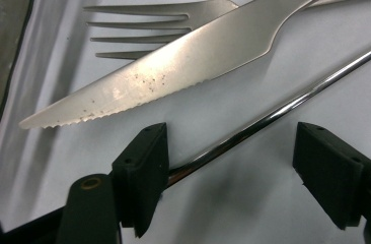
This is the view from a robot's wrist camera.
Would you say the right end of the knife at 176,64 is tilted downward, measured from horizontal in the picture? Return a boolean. false
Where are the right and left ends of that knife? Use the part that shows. 316,0 and 26,134
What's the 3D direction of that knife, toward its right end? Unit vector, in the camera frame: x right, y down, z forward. [0.90, -0.43, -0.06]
